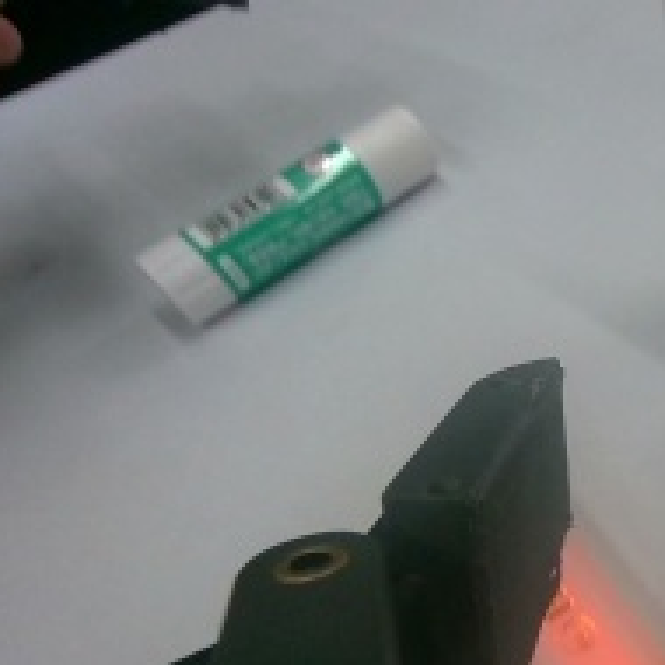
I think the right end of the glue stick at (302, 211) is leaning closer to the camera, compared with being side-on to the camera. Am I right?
no

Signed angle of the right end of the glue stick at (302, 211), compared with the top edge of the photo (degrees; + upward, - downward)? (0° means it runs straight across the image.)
33

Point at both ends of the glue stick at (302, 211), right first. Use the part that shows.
(424, 131) and (169, 298)

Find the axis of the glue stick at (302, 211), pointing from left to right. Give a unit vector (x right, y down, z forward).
(0.76, -0.63, 0.14)

